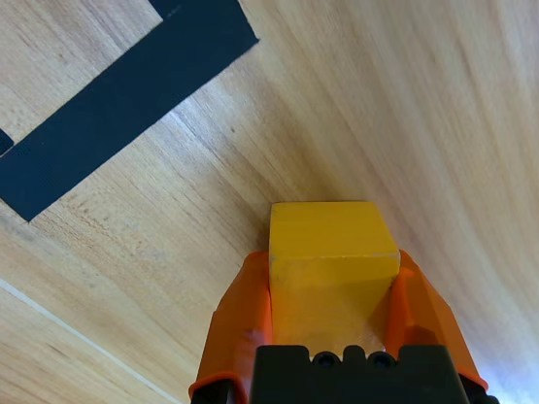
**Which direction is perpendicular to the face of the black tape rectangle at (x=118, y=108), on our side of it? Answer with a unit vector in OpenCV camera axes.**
[0.02, 0.40, -0.91]

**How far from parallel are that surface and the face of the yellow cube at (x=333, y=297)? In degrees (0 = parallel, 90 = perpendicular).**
2°

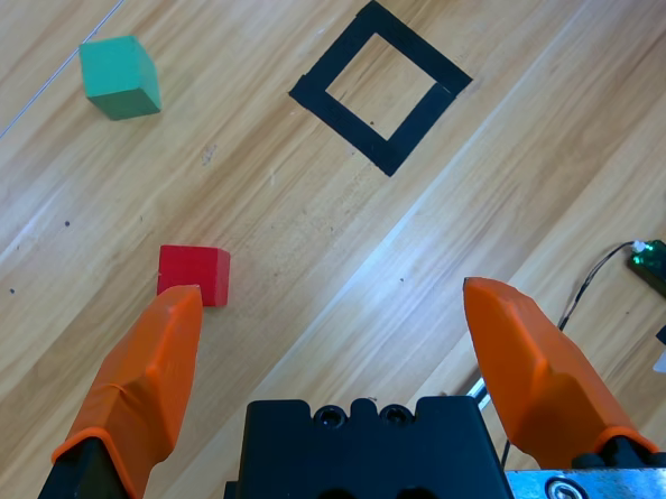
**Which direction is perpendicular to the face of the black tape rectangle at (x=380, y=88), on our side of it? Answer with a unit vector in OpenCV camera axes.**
[0.04, -0.12, -0.99]

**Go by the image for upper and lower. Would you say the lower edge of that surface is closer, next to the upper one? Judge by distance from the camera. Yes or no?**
yes

